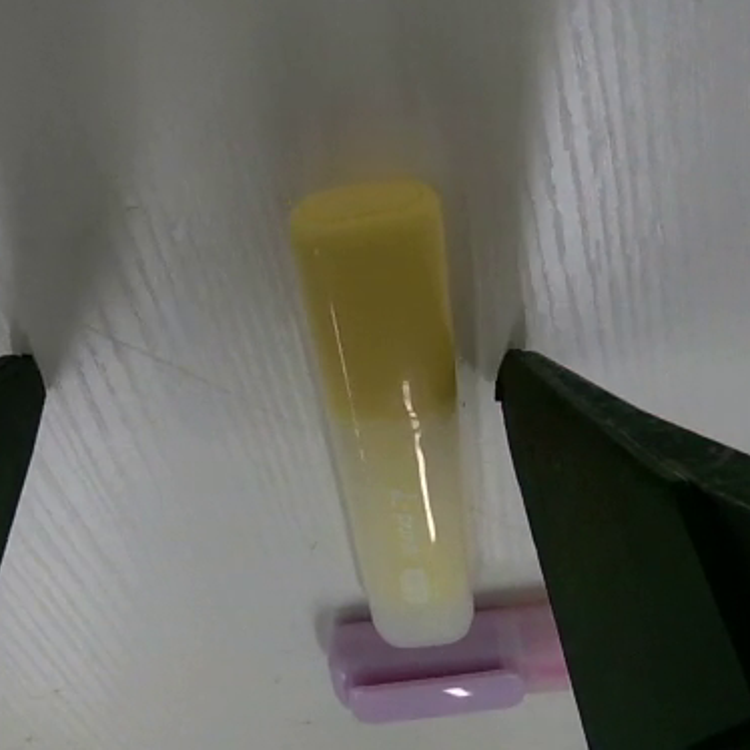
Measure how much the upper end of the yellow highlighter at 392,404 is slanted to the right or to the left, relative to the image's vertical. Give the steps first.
Ends: upper 364,183; lower 421,646
Result: 7 deg left
